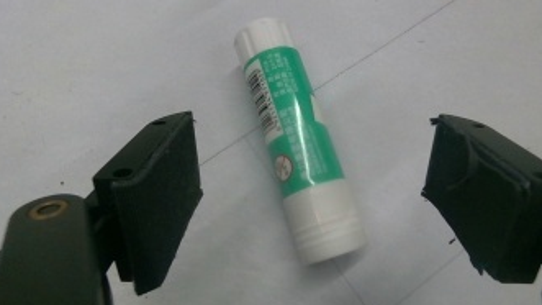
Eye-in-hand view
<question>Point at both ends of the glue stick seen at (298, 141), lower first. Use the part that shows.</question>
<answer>(340, 256) and (255, 20)</answer>
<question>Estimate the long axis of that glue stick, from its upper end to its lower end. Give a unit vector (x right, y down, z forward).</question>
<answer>(0.32, 0.92, -0.22)</answer>
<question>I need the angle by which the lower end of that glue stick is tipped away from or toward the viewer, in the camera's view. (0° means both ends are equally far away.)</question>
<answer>toward the viewer by 15 degrees</answer>
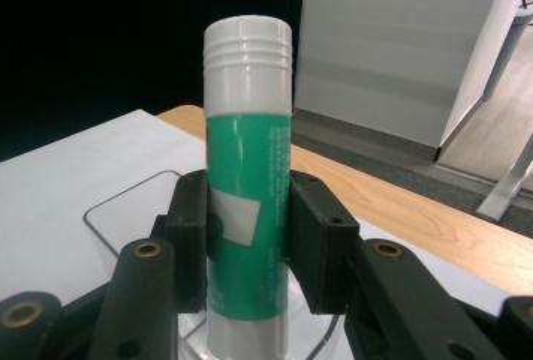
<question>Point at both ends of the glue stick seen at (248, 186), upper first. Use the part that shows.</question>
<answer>(247, 16) and (249, 359)</answer>
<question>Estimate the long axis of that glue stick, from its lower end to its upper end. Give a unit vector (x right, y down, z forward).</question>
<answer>(0.00, -1.00, -0.07)</answer>
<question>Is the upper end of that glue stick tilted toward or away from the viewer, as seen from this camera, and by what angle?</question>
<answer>toward the viewer by 6 degrees</answer>
